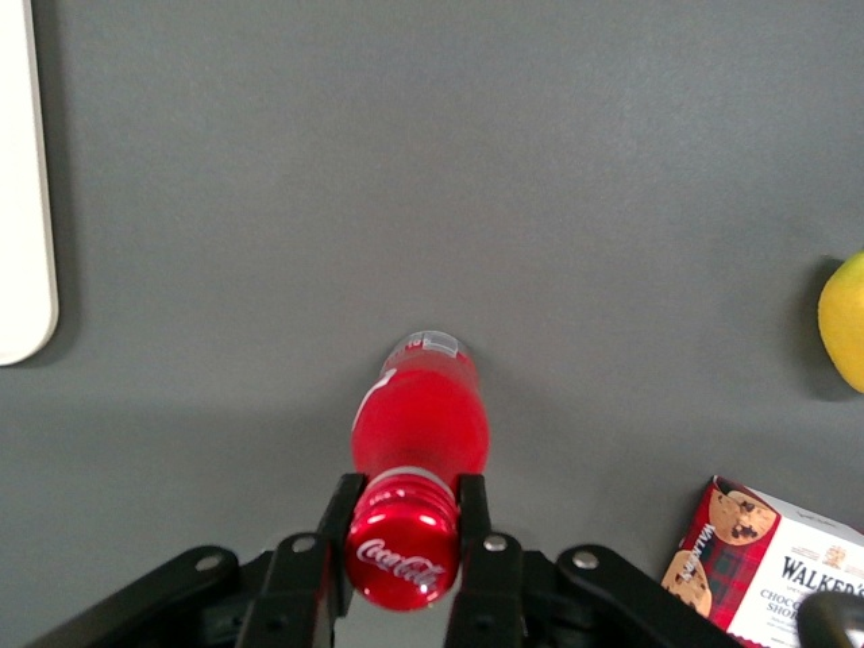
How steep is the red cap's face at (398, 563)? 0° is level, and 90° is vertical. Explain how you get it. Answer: Normal (right, down, forward): [0.03, 0.20, -0.98]
Up: [0.01, 0.12, -0.99]
Result: 5°
